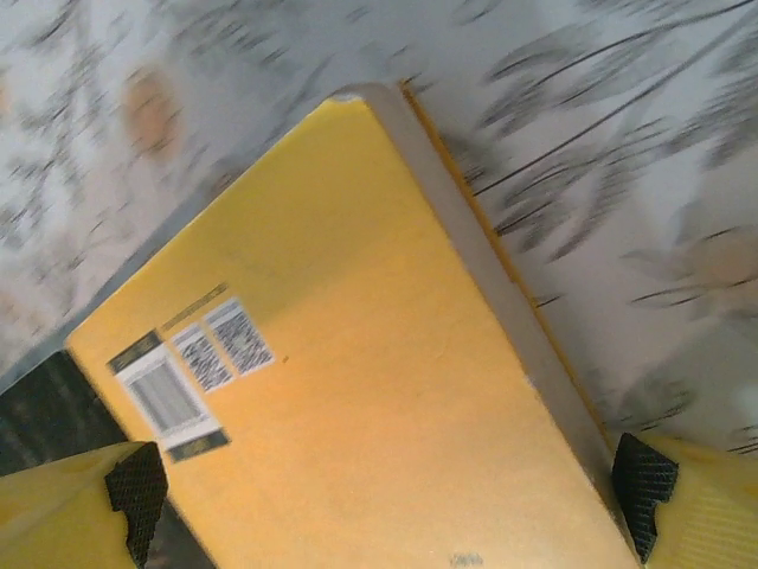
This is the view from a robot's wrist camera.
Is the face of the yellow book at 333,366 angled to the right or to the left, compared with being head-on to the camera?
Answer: Left
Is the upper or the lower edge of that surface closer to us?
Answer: Upper
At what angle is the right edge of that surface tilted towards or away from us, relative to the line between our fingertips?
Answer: 25° towards
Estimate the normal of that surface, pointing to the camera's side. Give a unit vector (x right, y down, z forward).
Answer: x=-0.43, y=0.37, z=-0.83
